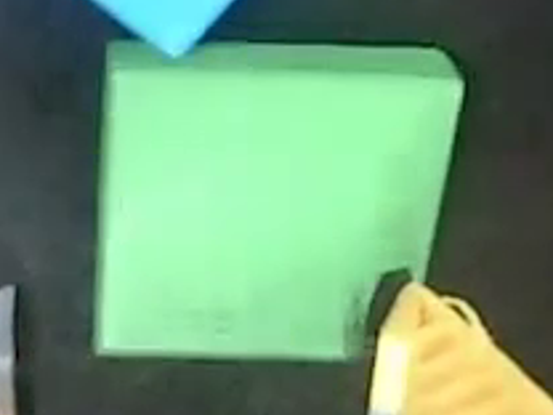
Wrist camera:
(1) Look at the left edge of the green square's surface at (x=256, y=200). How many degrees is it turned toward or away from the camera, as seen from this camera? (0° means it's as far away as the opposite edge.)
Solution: Toward by 8 degrees
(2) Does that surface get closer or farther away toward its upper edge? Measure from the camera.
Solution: Closer
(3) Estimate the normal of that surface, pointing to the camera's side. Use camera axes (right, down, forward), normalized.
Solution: [0.12, 0.55, -0.83]
